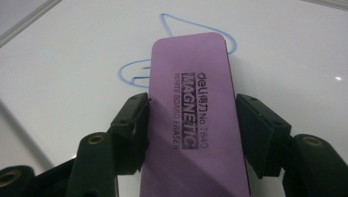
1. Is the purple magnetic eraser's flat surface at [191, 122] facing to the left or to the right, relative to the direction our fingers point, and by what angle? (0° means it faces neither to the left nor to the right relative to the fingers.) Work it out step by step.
Normal (right, down, forward): (-0.16, -0.40, -0.90)
Fingers: (-0.01, -0.29, 0.96)
Result: 13° left
